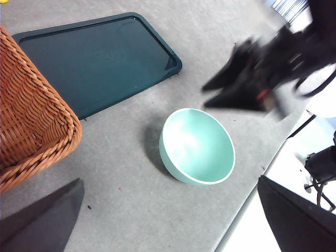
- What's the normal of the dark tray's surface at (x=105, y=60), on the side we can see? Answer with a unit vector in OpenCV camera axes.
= [0.42, -0.48, -0.76]
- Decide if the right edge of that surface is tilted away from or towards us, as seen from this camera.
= away
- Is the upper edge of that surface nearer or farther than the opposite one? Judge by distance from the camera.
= farther
